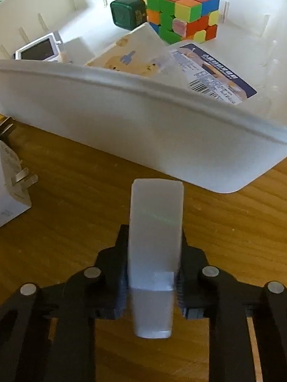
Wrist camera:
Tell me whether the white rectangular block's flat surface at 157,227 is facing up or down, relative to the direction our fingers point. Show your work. Normal (right, down, forward): x=-0.08, y=-0.04, z=-1.00
Fingers: x=0.04, y=-0.32, z=0.95
Result: Up
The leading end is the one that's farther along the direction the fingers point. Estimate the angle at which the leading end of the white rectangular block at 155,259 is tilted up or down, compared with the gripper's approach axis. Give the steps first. Ends: upper 159,178; lower 151,339
Axis, lower to upper (right, down, forward): x=0.04, y=-1.00, z=-0.06
Fingers: x=0.04, y=-0.32, z=0.95
Result: 74 degrees up
